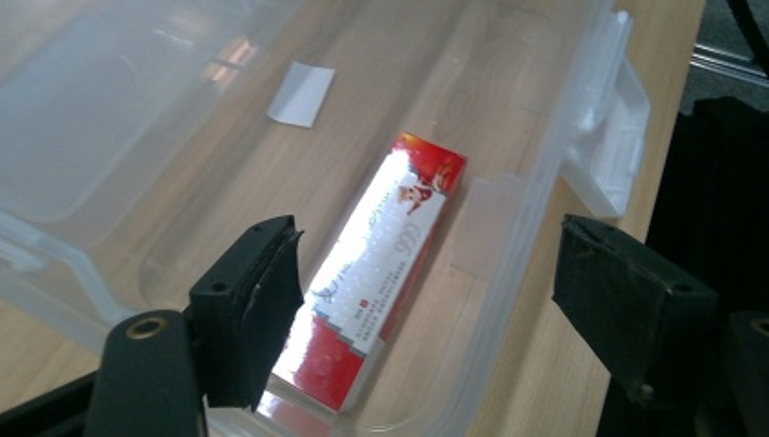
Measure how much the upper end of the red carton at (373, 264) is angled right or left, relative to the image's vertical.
27° right
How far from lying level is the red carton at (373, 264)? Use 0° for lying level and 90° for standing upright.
0°
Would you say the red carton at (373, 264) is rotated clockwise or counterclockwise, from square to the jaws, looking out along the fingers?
clockwise
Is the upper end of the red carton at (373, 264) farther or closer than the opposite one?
farther
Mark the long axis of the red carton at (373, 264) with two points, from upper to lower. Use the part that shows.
(434, 141) and (307, 395)
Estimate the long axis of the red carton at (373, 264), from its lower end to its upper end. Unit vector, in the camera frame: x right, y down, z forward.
x=0.42, y=-0.82, z=0.38
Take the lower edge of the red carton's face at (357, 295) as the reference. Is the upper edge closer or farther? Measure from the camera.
farther
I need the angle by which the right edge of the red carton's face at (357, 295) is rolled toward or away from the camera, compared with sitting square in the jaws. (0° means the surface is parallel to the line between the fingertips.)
1° toward
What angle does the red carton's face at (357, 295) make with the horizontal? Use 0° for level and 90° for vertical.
1°
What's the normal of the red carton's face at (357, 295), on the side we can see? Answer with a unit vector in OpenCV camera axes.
x=-0.02, y=-0.42, z=-0.91
